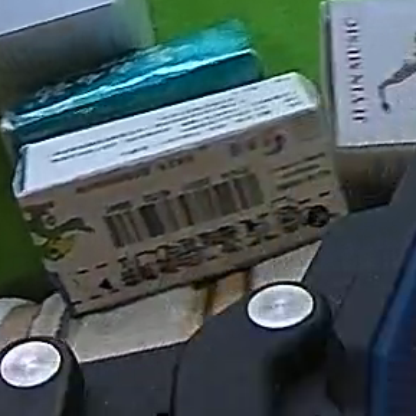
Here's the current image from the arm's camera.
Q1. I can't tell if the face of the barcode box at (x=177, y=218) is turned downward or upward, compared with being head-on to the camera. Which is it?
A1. down

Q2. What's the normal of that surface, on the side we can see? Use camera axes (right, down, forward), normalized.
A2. (0.13, 0.43, -0.89)

